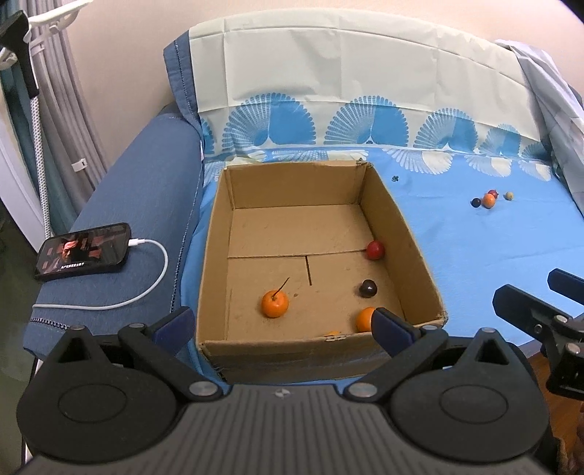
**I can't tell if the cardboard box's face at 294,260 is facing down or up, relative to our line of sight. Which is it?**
up

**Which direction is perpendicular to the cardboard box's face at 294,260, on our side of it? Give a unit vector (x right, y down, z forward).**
x=0.01, y=-0.70, z=-0.71

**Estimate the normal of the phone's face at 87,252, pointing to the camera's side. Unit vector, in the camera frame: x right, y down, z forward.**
x=0.10, y=-0.69, z=-0.71

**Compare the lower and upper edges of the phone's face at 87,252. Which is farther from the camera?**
the upper edge

